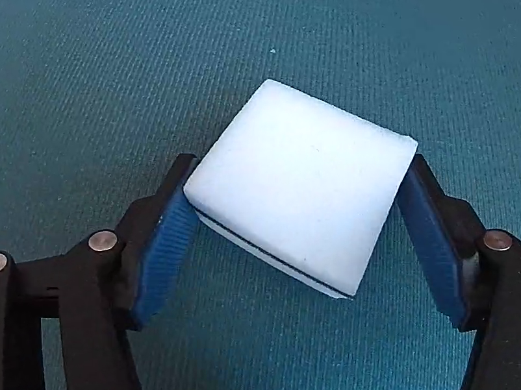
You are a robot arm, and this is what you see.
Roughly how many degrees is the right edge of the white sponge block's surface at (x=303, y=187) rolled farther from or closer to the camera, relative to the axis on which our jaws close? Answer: farther by 3°
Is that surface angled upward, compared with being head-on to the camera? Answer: yep
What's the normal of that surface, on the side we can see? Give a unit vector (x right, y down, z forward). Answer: (-0.04, -0.29, -0.95)
